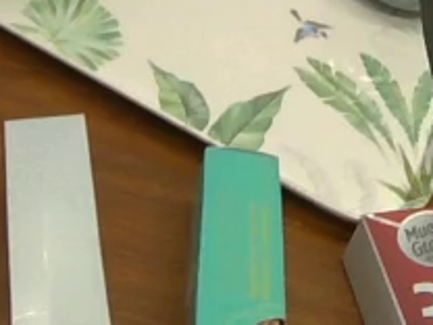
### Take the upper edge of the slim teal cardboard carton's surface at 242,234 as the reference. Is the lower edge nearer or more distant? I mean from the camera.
nearer

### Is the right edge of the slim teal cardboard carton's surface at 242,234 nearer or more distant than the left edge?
more distant

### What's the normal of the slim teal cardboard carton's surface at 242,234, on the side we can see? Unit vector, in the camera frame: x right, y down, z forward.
(0.15, -0.57, -0.81)

